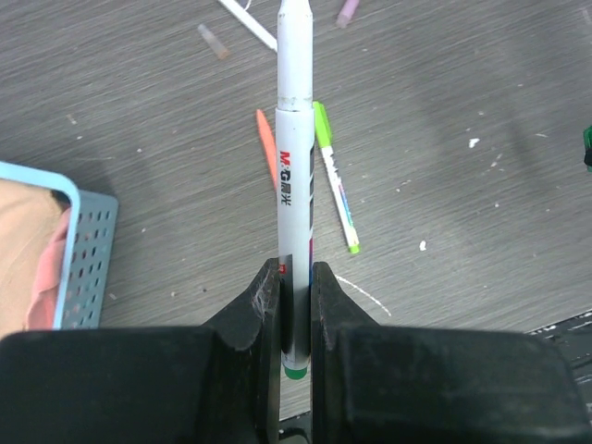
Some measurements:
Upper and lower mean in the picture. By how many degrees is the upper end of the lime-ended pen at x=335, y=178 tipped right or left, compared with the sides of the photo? Left by 15 degrees
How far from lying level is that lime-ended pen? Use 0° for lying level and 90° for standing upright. 0 degrees
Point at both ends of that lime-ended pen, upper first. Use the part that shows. x=314, y=102 and x=354, y=253
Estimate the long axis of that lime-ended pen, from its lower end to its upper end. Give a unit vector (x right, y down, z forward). (-0.26, -0.96, -0.05)
